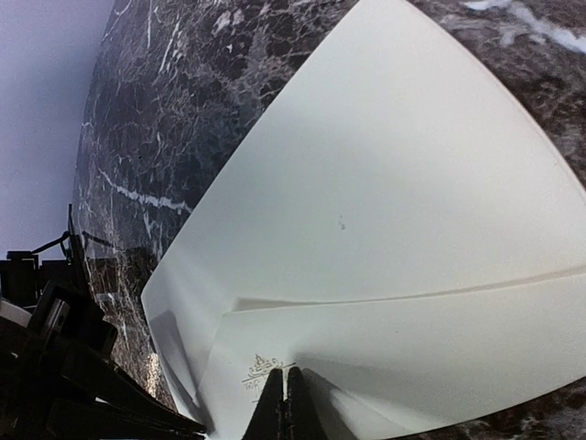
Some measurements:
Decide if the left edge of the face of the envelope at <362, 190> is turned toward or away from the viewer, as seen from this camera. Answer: Away.
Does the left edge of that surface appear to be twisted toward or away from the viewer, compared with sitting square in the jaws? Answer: Away.
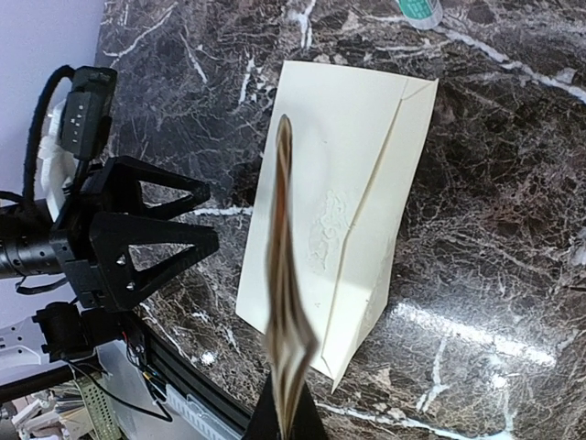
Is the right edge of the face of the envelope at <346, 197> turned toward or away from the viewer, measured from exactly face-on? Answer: Toward.
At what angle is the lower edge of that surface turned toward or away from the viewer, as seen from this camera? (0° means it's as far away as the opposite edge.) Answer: Away by 4 degrees.
